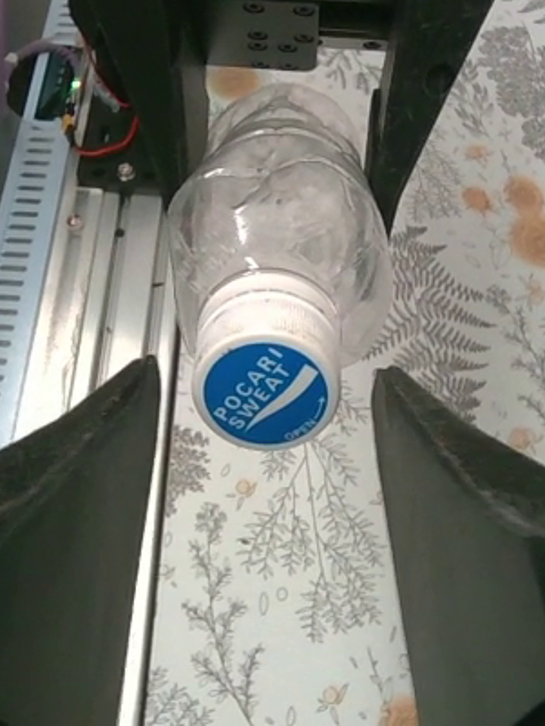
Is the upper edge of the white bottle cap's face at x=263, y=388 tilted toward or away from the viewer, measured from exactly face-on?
toward
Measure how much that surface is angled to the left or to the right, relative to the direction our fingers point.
right by 1°
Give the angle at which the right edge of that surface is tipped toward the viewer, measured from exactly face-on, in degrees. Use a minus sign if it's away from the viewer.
0
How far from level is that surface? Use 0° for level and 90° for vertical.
54°
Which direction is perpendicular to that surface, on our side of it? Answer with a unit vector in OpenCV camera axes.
(0.01, 0.53, -0.85)
